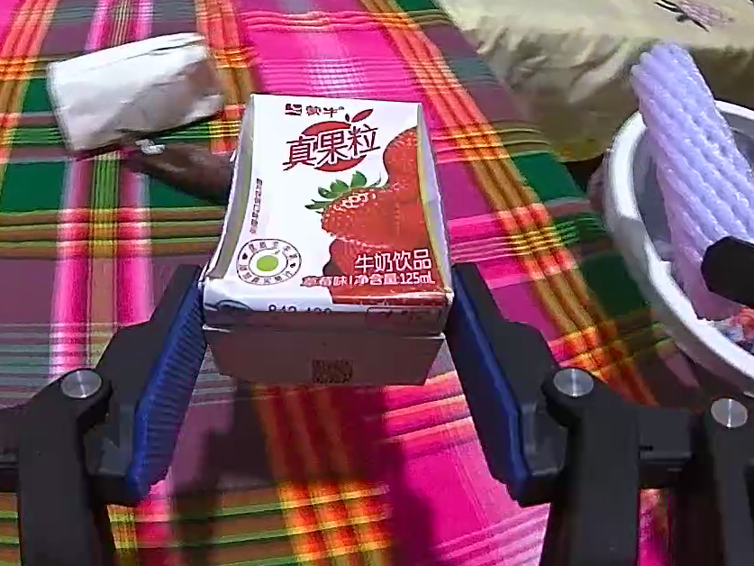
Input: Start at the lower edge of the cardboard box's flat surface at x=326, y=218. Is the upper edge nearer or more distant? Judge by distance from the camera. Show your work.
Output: Normal (right, down, forward): x=0.11, y=-0.57, z=-0.81
Result: More distant.
